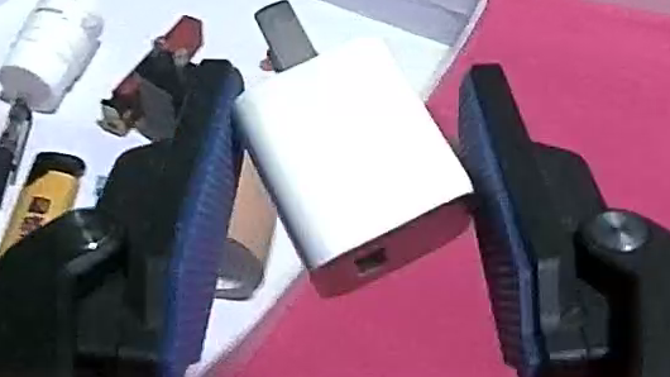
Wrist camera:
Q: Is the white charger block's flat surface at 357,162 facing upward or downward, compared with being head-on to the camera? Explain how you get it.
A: Normal (right, down, forward): x=-0.09, y=-0.36, z=-0.93
Result: up
